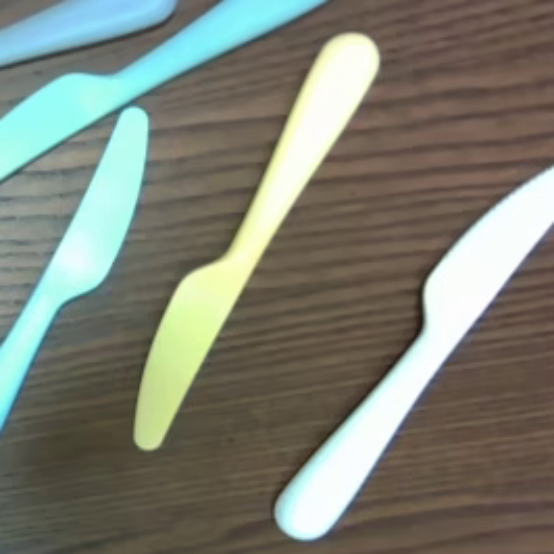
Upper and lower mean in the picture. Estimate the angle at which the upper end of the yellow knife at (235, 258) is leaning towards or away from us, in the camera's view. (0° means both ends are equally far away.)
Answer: 12° away
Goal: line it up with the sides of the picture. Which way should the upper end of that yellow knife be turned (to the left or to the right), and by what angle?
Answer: Turn it 32° left
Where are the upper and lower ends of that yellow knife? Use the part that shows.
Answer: (370, 38) and (125, 438)
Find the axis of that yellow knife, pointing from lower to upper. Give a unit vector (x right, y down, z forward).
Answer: (0.47, -0.86, 0.19)
